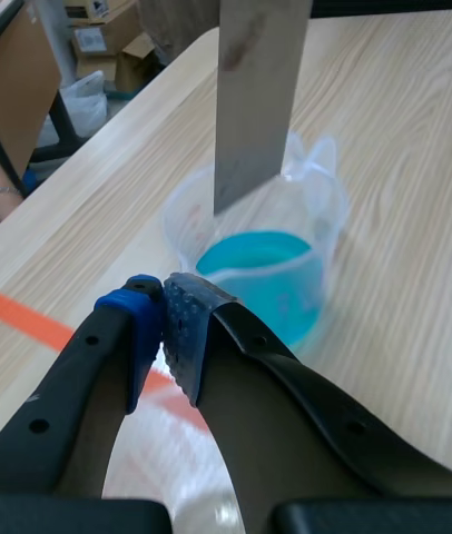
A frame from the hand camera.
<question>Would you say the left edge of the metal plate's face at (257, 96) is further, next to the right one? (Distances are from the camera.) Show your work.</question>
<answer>Normal (right, down, forward): (0.59, 0.67, -0.45)
Result: No</answer>
